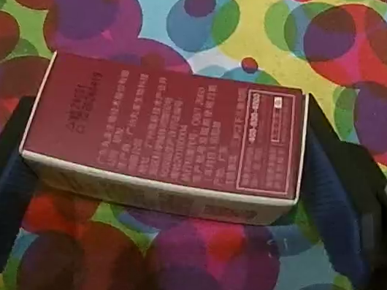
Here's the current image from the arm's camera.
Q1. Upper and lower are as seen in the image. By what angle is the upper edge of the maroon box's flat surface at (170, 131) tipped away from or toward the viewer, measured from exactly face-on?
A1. away by 18°

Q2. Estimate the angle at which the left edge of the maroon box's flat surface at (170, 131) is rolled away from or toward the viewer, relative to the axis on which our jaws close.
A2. away by 2°

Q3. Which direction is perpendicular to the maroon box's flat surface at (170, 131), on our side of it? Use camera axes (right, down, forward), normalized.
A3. [0.03, -0.28, -0.96]

